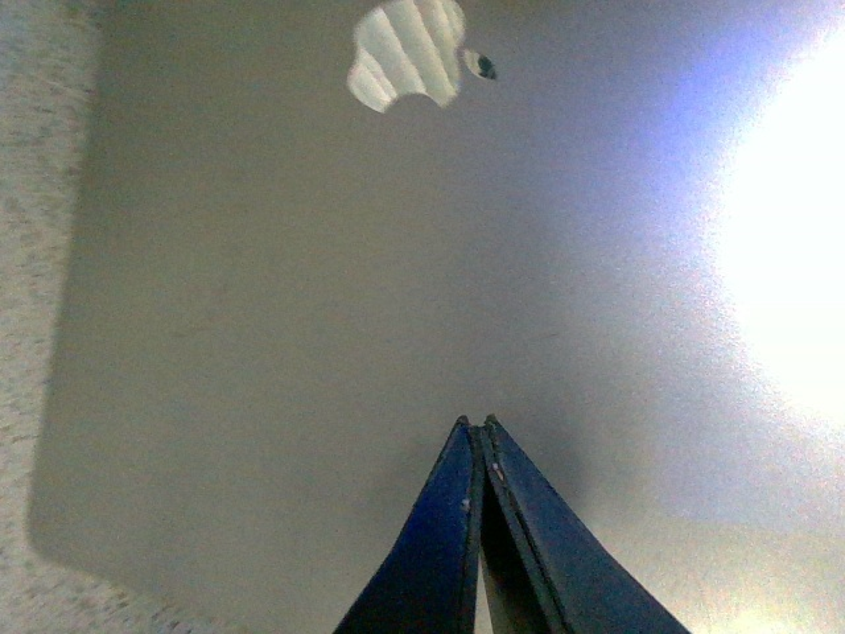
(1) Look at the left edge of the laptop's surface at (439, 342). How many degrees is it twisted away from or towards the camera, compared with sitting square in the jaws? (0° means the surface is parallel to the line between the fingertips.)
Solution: 26° away
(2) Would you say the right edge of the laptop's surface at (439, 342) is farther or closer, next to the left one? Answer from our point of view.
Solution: closer
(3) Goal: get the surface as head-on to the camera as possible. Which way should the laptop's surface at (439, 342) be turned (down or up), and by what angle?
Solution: turn it 2° down
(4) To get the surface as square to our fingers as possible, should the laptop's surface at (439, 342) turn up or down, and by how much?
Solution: turn it 33° down
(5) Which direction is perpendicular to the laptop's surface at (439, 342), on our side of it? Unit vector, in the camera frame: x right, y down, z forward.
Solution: x=-0.42, y=-0.07, z=-0.90
